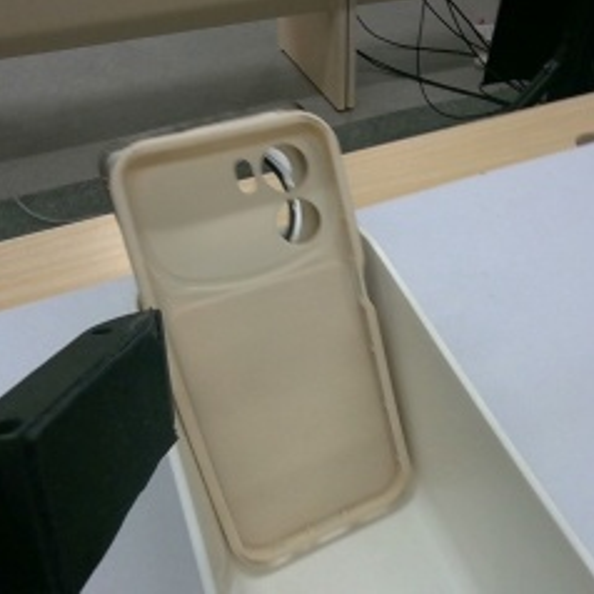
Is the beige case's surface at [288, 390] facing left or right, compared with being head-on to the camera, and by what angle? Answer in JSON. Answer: {"direction": "right", "degrees": 10}
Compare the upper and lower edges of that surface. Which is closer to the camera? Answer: the upper edge
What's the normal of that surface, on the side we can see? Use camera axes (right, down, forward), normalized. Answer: [0.17, 0.10, -0.98]
